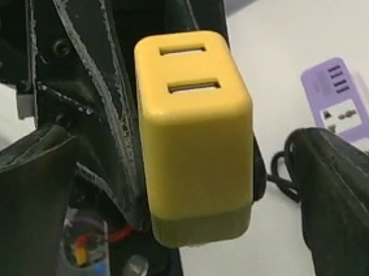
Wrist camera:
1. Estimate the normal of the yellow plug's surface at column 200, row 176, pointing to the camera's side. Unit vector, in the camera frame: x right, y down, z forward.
[0.09, 0.59, -0.80]
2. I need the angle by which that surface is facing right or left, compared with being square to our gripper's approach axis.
6 deg right
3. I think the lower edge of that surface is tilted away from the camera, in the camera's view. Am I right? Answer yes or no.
yes
